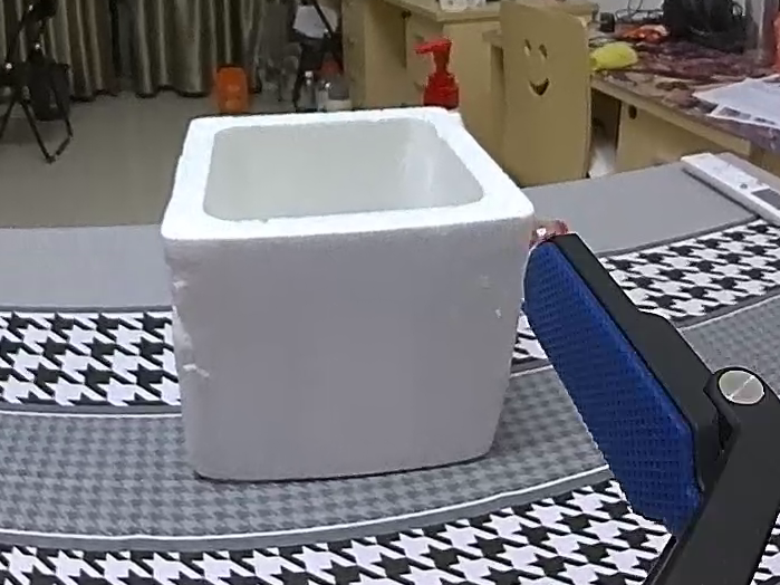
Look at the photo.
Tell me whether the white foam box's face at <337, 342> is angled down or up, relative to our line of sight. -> Down.
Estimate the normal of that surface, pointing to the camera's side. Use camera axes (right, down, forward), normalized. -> (0.18, 0.52, -0.83)
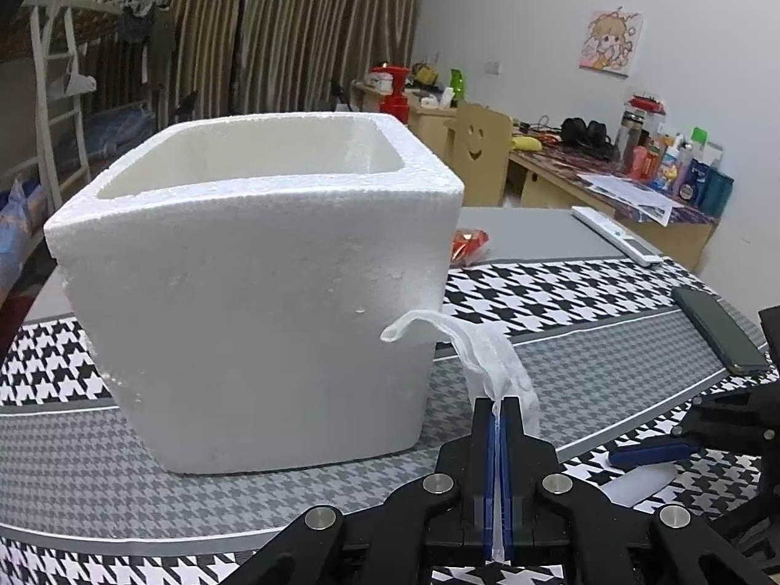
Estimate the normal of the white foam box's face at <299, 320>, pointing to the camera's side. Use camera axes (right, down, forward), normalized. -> (0.20, 0.57, -0.80)
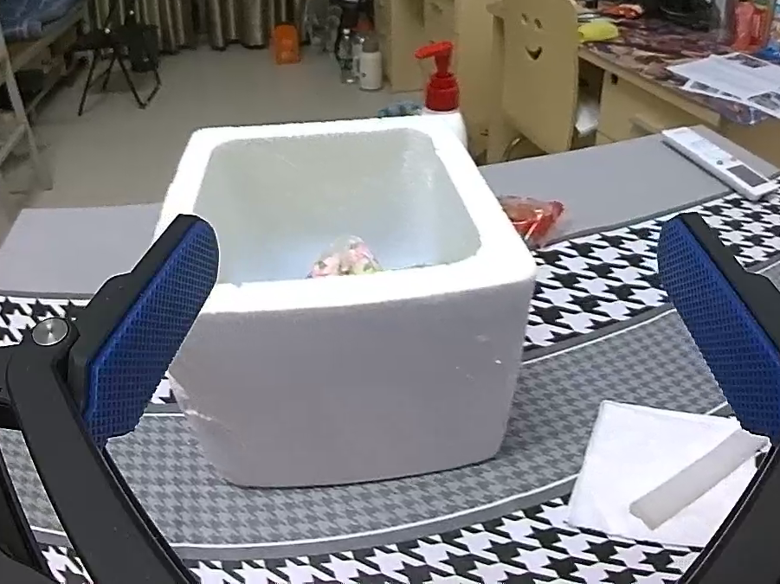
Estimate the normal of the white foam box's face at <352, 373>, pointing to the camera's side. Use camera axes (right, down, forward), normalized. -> (0.16, 0.66, -0.73)
